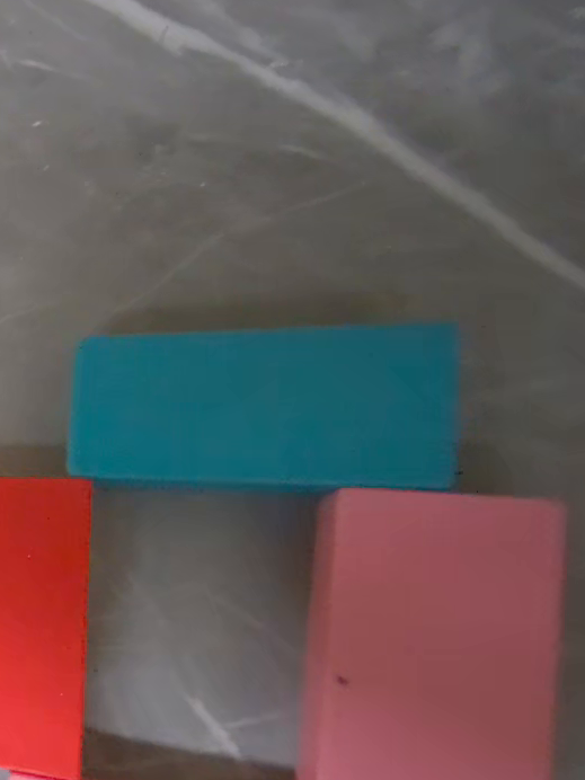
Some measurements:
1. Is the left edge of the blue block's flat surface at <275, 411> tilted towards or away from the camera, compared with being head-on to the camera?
Towards.
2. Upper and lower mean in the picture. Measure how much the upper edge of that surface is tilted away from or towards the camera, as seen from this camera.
13 degrees away.
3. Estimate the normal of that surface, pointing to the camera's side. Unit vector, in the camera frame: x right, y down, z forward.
x=0.20, y=-0.24, z=-0.95
